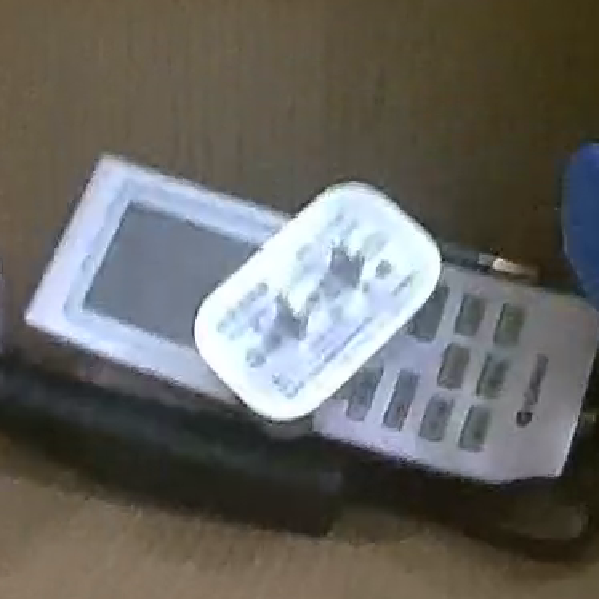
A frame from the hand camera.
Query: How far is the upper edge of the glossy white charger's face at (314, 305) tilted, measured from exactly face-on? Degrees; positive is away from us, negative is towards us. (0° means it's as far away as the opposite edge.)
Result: 10
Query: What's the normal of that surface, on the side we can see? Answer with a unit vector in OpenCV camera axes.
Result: x=-0.04, y=-0.18, z=-0.98
